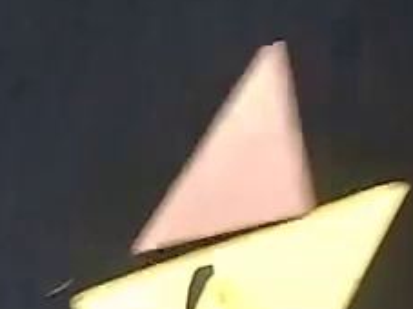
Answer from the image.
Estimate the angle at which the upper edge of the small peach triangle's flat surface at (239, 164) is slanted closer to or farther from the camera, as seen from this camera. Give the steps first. Normal (right, down, forward): x=0.22, y=0.02, z=-0.97
Result: closer to the camera by 2 deg
